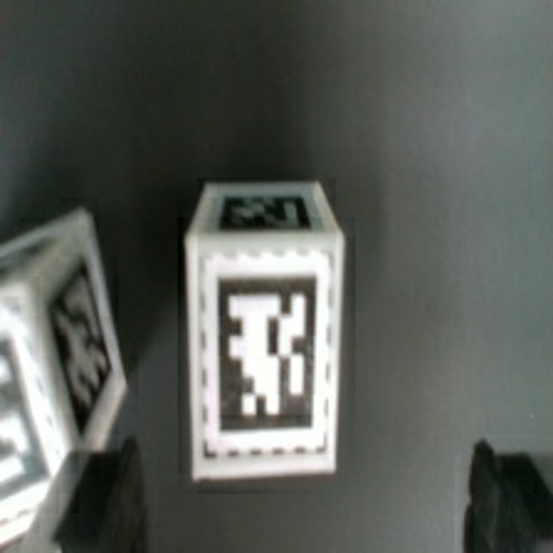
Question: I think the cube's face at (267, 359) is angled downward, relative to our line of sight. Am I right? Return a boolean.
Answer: true

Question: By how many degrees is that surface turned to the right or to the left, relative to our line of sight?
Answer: right by 2°

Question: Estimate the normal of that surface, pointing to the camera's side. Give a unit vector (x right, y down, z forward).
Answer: x=0.05, y=0.30, z=-0.95

